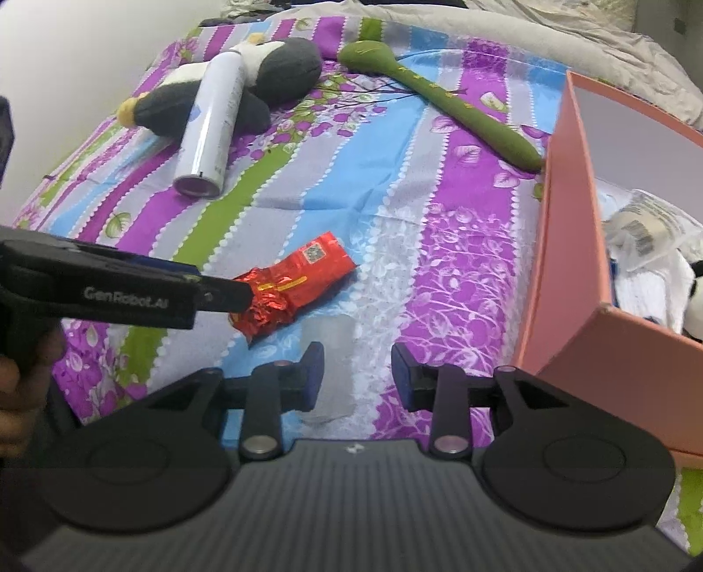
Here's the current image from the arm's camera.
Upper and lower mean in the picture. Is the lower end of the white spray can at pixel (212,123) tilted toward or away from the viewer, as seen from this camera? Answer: Toward
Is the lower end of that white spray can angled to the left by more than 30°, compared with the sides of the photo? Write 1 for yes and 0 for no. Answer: 0
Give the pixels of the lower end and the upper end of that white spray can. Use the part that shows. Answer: (197,197) and (233,51)
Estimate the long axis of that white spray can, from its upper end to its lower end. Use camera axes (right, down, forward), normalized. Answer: [0.02, 0.98, -0.17]
